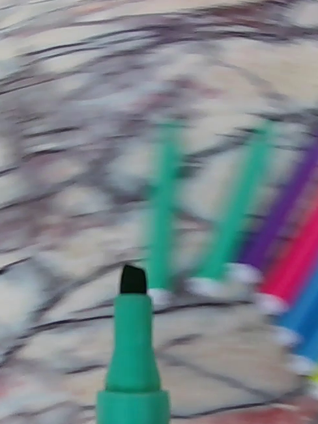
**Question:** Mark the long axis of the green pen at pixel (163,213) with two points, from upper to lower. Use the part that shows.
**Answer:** (170,122) and (155,304)

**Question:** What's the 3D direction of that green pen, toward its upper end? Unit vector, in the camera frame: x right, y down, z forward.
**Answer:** [0.08, -0.88, 0.47]

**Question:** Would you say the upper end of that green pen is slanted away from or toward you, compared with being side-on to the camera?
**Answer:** Away from me

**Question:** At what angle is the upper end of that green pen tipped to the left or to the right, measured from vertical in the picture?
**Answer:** 5° to the right

